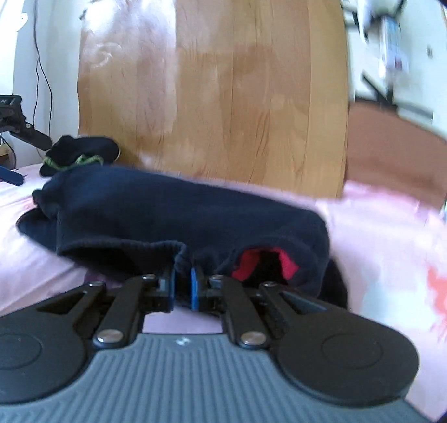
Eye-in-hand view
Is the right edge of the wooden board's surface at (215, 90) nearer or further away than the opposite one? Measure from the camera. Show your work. Normal (right, down, forward): x=-0.26, y=0.23, z=-0.94
Result: Nearer
